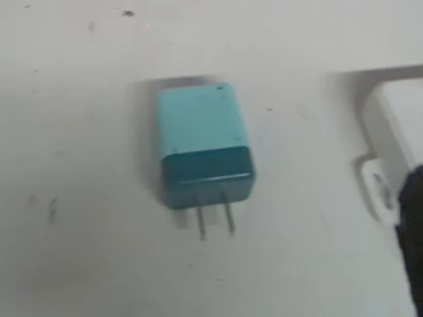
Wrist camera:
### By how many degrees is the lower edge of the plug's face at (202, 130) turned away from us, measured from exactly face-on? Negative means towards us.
-27

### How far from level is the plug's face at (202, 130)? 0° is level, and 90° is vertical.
3°

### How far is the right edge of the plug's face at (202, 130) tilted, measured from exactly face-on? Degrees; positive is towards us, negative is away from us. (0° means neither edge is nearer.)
-3

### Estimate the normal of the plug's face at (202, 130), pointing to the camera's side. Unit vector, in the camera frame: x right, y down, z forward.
(0.06, -0.42, -0.91)

